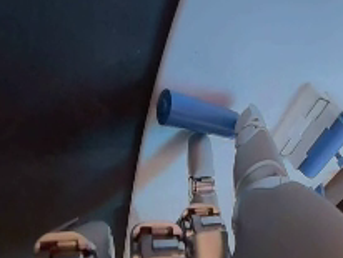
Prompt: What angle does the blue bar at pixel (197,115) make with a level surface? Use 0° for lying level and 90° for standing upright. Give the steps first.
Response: Ends: left (157,106); right (237,125)
Axis, right to left (right, down, forward): (-0.90, -0.13, -0.41)
Up: (0.31, 0.67, -0.67)
Result: 5°

